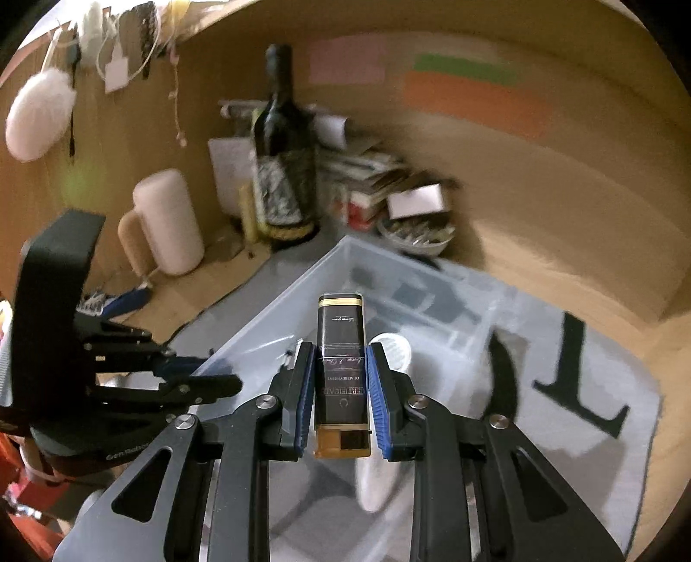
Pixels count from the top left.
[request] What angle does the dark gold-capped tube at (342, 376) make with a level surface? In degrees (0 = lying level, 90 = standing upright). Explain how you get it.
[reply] Ends: upper (339, 293); lower (344, 458)
Axis, lower to upper (right, down, forward): [-0.04, -0.81, 0.58]
Up: [0.01, -0.74, -0.68]
Result: 12 deg
